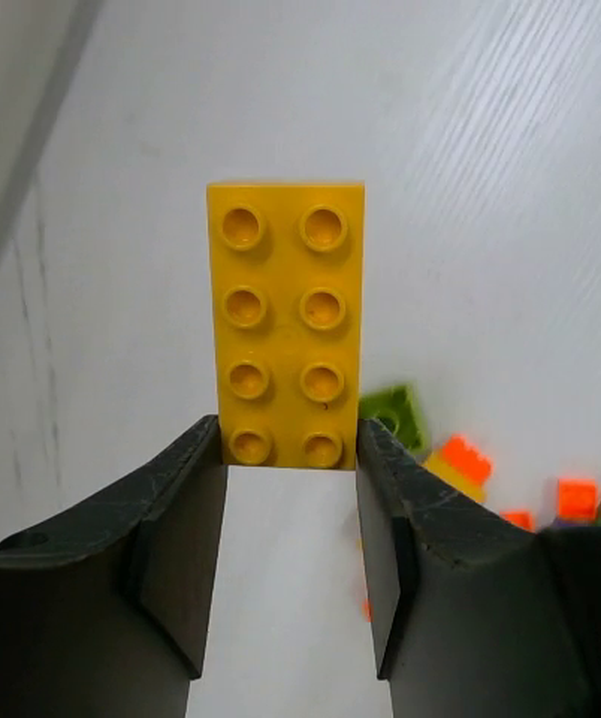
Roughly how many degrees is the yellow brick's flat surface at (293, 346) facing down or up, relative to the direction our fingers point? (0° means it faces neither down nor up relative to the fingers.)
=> 32 degrees up
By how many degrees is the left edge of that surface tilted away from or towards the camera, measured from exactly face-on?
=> 5 degrees away
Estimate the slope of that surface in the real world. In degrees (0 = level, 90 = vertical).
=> 21 degrees
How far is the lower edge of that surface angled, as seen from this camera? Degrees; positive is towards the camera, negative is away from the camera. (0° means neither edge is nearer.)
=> -17
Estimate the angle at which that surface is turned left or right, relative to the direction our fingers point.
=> 4 degrees left
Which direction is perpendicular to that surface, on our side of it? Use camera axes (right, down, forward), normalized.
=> (-0.07, 0.32, -0.95)
